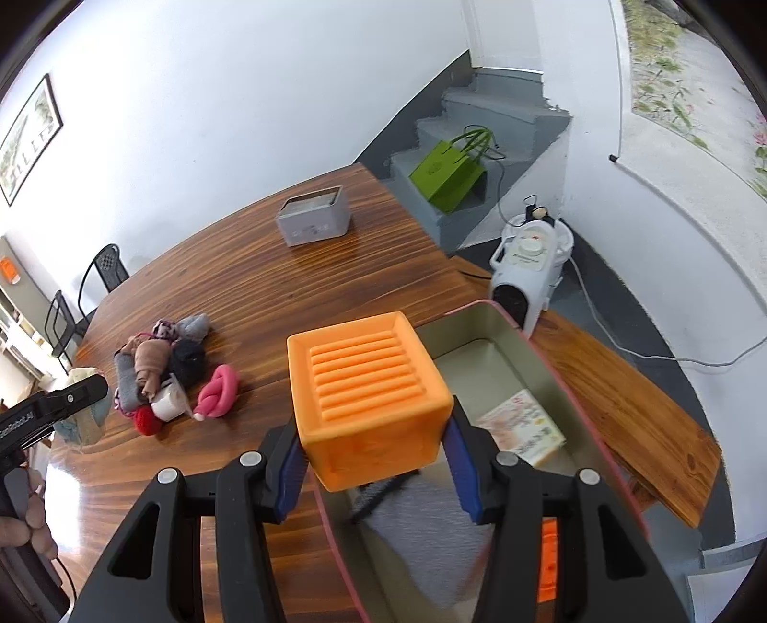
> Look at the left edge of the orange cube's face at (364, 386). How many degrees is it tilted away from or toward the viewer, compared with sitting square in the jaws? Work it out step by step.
Normal (right, down, forward): [-0.04, -0.82, -0.57]
Line between the fingertips: [1.00, 0.00, 0.02]
Result: 3° away
